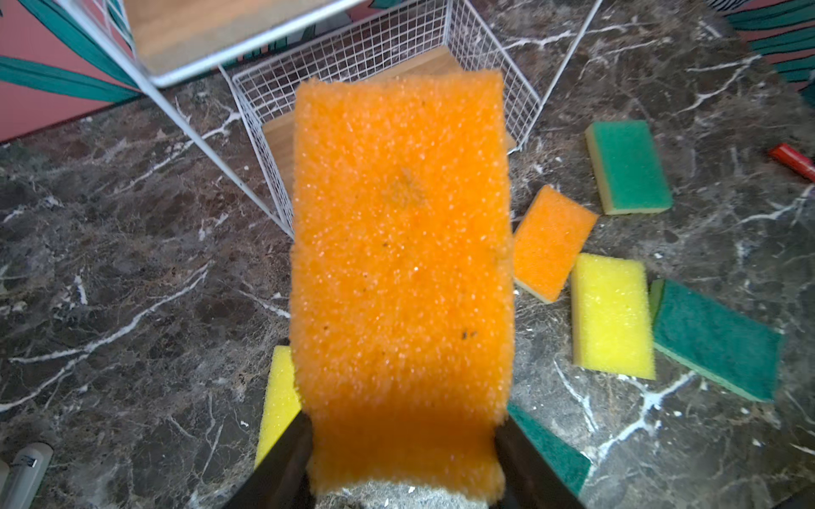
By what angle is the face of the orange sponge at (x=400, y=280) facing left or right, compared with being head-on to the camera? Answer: 2 deg left
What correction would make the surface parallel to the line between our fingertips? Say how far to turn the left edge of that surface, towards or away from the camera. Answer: turn it 3 deg towards the camera
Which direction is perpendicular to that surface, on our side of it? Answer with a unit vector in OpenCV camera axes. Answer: (-0.01, -0.07, -1.00)
